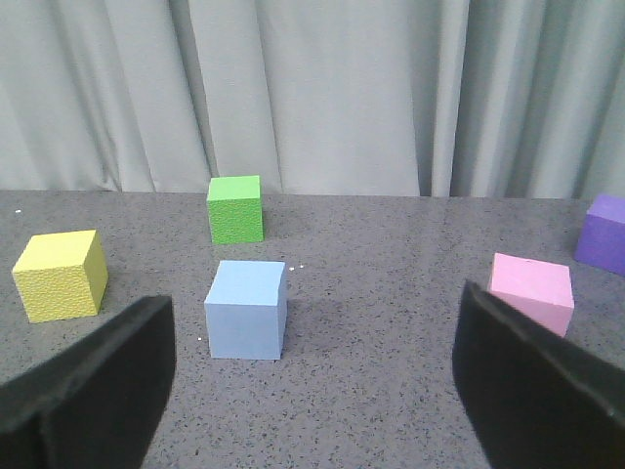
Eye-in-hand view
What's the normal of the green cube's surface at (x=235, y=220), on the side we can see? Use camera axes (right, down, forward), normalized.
(0.12, 0.54, -0.83)
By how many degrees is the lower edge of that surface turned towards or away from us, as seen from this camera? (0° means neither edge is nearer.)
away from us by 31°
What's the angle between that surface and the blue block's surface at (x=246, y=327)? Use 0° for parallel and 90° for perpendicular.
10°
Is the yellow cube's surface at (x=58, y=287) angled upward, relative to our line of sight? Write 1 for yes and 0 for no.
0
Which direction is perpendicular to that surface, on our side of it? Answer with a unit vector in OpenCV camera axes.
(0.21, 0.52, -0.83)
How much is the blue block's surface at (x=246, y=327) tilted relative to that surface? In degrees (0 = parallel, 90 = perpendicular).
15°
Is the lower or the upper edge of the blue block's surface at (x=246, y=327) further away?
the lower edge
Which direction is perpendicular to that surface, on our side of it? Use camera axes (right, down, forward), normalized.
(-0.05, 0.54, -0.84)
